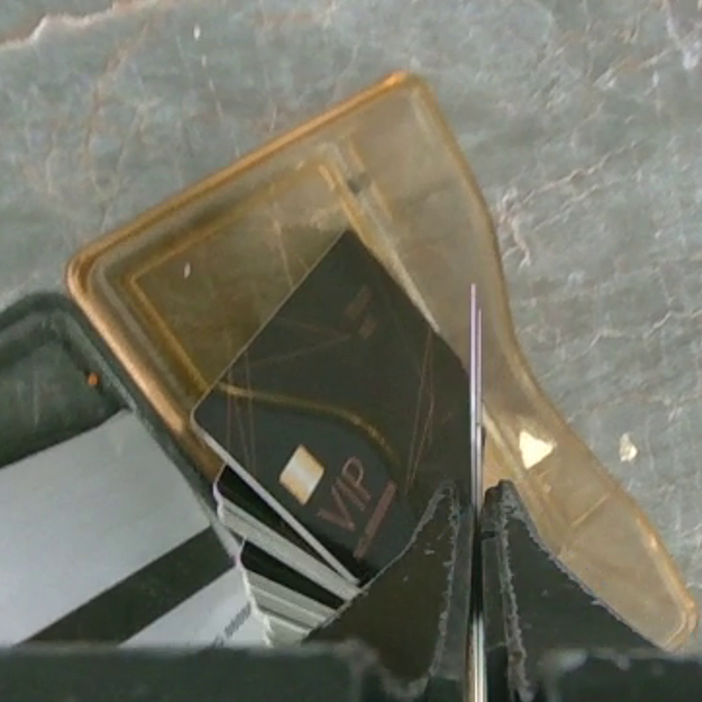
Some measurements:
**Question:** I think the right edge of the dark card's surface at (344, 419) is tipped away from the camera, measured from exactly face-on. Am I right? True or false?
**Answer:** true

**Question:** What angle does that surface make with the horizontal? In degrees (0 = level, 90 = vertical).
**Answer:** 40°

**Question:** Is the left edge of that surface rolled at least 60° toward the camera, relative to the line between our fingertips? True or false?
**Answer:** false

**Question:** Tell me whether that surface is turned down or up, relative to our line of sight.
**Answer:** up

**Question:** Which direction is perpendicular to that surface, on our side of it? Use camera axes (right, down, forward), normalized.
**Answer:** (0.68, -0.35, -0.64)

